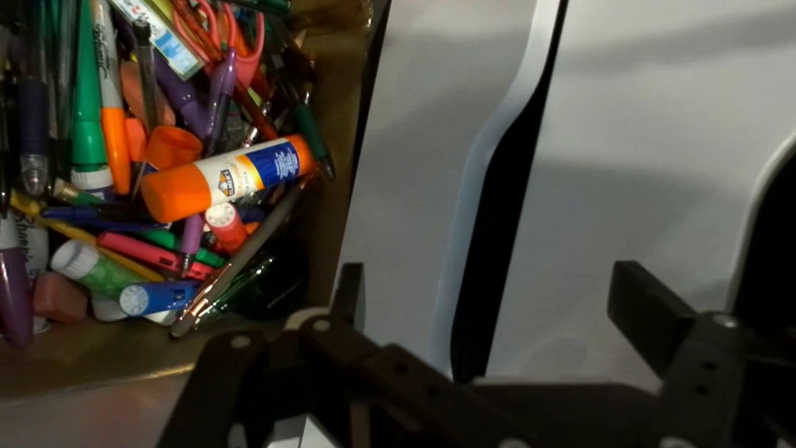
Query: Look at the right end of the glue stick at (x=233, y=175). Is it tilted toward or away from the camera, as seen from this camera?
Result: Away
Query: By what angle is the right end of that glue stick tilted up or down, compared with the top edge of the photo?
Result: 18° up
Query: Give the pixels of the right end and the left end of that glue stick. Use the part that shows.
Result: (x=312, y=149) and (x=145, y=204)
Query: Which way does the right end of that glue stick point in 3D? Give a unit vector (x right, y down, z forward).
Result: [0.67, -0.37, 0.64]
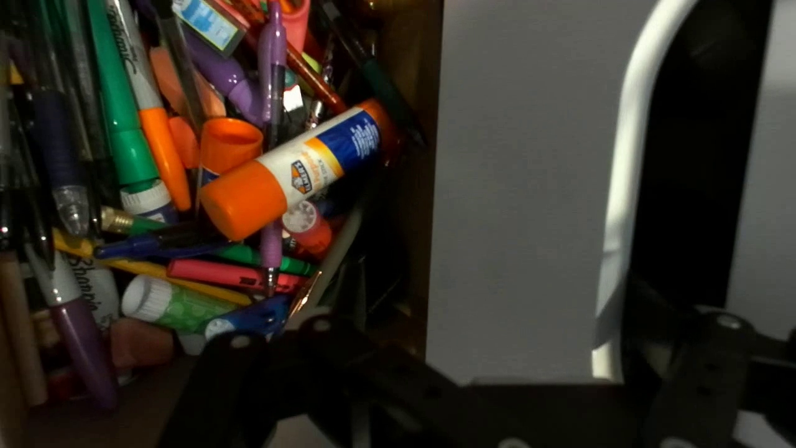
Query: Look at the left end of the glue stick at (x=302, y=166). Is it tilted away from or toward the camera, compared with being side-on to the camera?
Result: Toward
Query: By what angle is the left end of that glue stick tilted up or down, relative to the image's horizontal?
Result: 31° down
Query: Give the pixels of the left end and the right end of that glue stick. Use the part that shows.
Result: (x=212, y=220) and (x=388, y=115)
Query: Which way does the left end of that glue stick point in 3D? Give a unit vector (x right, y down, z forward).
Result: [-0.68, 0.53, -0.51]
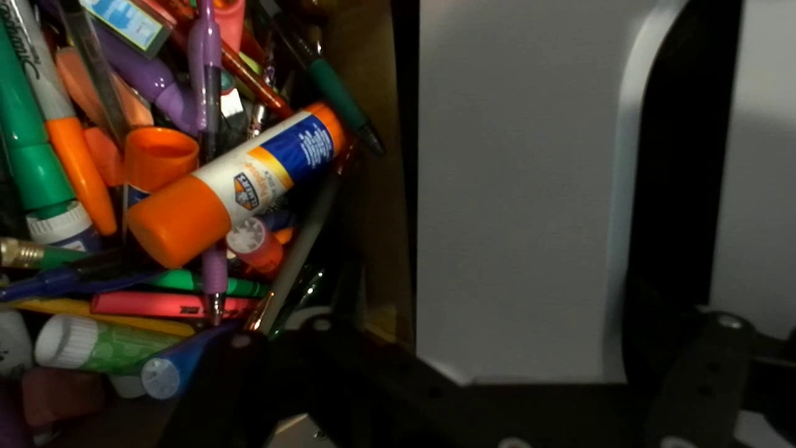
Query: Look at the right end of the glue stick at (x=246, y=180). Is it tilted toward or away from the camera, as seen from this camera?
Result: Away
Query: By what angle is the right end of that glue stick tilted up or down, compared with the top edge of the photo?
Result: 32° up
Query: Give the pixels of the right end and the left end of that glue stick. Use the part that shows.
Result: (x=340, y=121) and (x=141, y=246)
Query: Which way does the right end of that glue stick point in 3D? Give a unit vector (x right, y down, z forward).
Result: [0.60, -0.55, 0.58]
